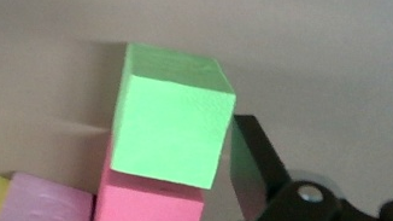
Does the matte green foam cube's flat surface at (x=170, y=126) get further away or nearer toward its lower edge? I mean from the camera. Further away.
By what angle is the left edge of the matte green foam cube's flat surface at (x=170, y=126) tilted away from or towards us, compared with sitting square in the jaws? 2° away.
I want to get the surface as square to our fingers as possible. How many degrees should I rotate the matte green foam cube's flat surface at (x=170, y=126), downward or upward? Turn it 6° up.
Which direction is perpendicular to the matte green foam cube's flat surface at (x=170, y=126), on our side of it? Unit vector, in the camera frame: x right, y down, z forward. [0.10, 0.48, -0.87]
